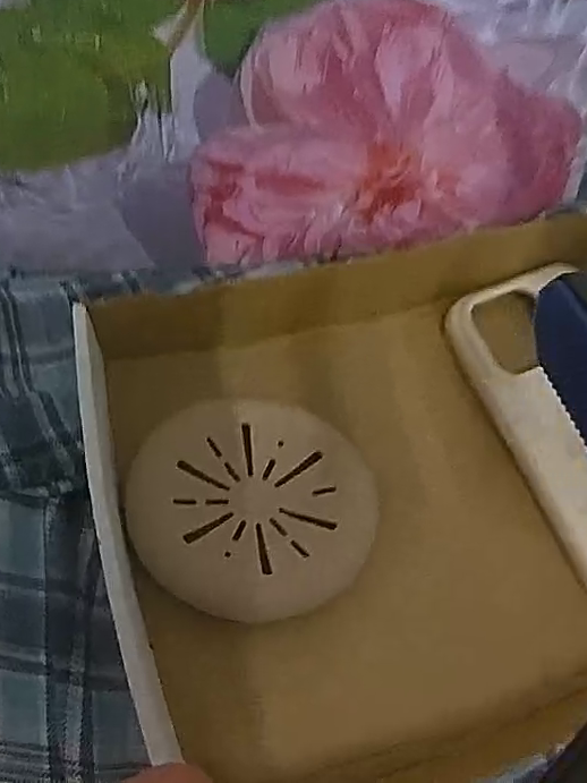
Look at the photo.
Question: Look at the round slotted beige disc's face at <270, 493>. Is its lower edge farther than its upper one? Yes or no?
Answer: No

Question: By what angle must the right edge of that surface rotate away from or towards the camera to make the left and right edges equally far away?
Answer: Turn it towards the camera by 9°

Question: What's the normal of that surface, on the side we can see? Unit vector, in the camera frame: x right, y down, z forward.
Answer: (0.17, -0.45, -0.88)

